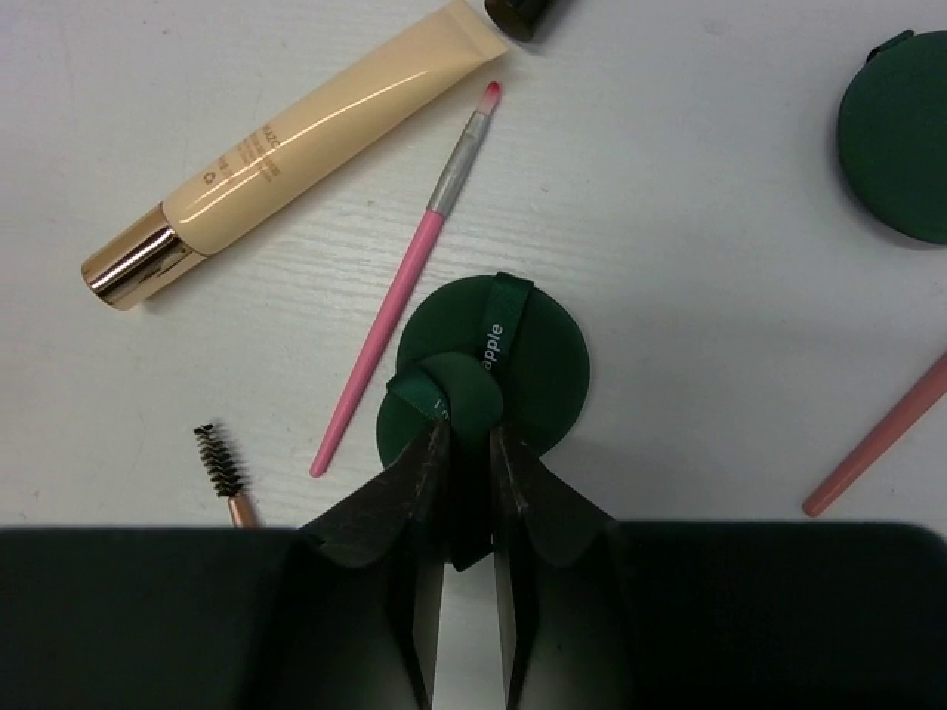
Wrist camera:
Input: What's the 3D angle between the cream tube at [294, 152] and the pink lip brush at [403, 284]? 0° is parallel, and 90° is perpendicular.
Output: 29°.
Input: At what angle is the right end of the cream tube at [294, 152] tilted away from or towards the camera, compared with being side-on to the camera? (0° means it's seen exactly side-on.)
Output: 6° towards.
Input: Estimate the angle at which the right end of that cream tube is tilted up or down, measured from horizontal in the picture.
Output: 37° up.
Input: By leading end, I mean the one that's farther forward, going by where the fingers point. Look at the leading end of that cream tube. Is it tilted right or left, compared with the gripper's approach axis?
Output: Right.
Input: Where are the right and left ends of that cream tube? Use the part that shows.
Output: [487, 11] and [99, 299]
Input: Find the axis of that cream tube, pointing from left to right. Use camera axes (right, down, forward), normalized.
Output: x=0.82, y=-0.57, z=-0.05
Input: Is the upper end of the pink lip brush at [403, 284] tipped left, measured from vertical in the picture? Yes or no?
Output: No.
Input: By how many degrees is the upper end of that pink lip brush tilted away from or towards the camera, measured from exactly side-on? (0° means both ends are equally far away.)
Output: 2° towards.
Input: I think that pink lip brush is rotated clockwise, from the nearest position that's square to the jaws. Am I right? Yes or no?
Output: Yes.
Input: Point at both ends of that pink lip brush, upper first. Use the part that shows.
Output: [497, 84] and [314, 477]
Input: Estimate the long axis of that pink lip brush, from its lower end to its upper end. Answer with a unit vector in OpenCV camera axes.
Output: x=0.43, y=-0.90, z=-0.09
